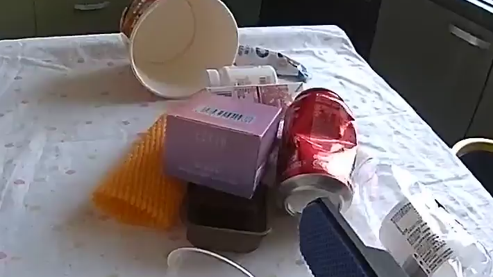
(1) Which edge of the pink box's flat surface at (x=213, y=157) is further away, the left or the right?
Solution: left
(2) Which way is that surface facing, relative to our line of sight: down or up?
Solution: down
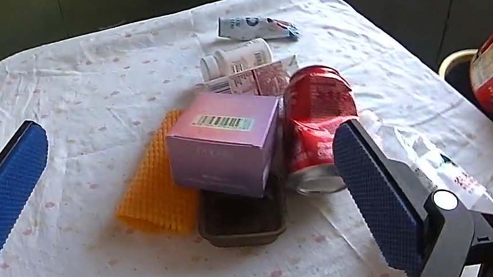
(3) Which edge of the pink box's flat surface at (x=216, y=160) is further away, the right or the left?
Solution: left
